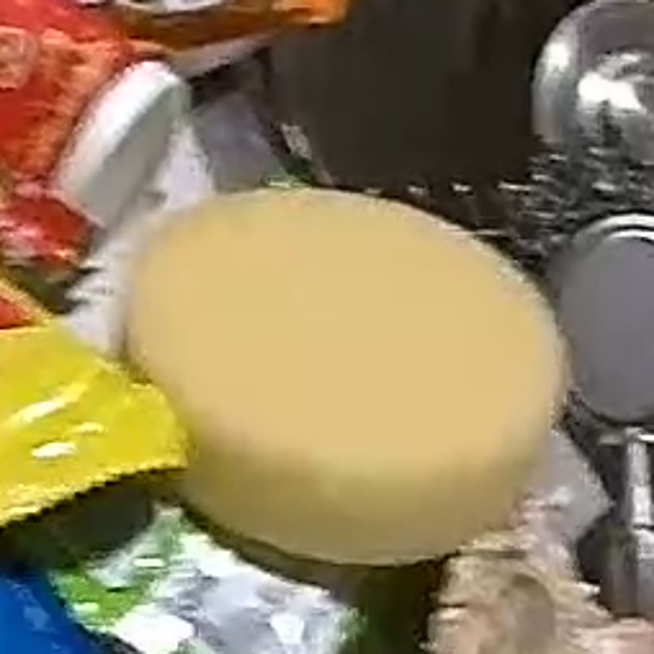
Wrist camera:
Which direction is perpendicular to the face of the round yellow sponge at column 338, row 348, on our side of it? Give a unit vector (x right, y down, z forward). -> (0.17, -0.77, -0.61)
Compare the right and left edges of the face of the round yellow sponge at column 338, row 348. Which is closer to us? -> left
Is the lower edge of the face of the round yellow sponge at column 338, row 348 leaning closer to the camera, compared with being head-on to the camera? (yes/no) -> yes
